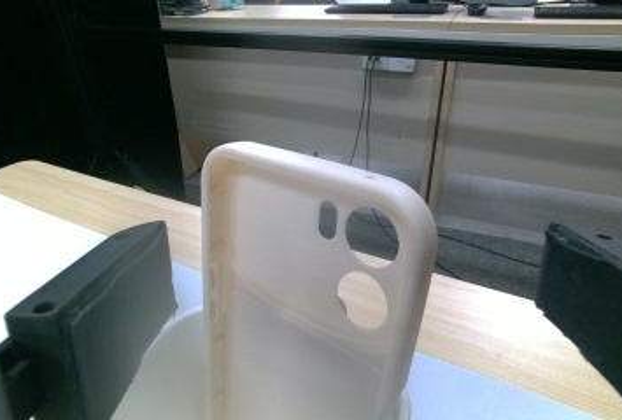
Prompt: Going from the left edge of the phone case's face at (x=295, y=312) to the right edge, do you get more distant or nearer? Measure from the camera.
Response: Nearer

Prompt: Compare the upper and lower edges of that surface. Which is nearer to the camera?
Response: The upper edge

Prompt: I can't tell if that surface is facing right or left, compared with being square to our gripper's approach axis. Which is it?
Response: Left

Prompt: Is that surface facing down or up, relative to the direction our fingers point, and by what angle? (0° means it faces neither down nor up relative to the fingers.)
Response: Up by 1°

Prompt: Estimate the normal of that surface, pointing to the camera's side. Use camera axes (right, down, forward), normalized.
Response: x=-0.54, y=0.25, z=-0.80

